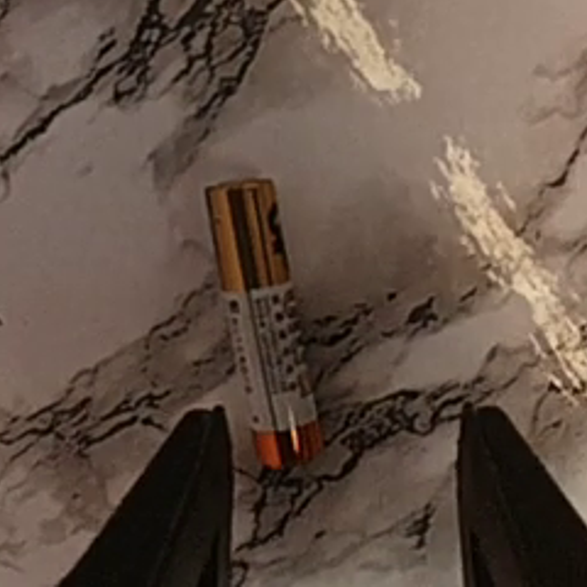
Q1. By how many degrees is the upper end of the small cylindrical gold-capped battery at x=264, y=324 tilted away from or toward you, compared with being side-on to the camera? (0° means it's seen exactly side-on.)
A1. 16 deg toward me.

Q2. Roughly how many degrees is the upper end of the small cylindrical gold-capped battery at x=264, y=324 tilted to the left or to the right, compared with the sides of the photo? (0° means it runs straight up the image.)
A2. 11 deg to the left.

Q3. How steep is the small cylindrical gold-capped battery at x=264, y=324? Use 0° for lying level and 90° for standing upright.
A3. 5 deg.

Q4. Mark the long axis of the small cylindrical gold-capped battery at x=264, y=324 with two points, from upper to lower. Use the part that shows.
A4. x=236, y=181 and x=294, y=466

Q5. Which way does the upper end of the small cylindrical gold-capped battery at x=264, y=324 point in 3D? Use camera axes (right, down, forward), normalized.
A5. x=-0.18, y=-0.96, z=-0.23

